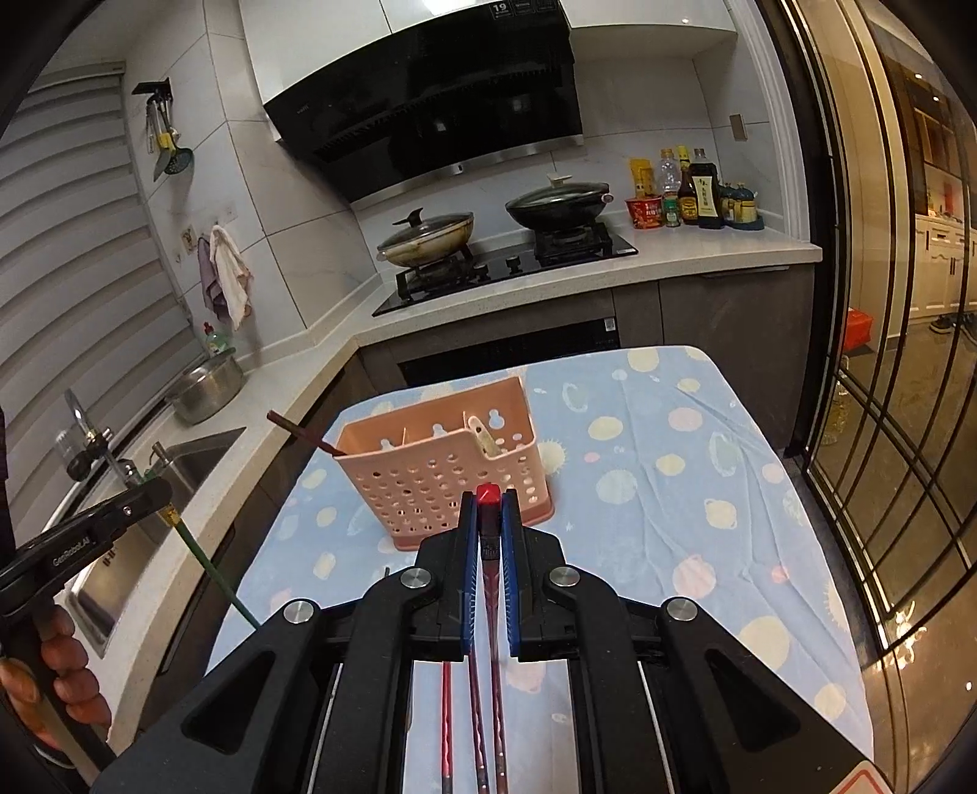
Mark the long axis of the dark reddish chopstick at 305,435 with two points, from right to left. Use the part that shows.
343,457 and 267,413
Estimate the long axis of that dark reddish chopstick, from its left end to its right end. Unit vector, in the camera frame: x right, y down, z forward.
x=0.59, y=0.51, z=0.63
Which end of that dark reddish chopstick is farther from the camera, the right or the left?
Right
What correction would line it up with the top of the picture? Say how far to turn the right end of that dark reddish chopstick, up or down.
Turn it 30 degrees up
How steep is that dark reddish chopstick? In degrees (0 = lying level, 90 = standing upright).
64 degrees
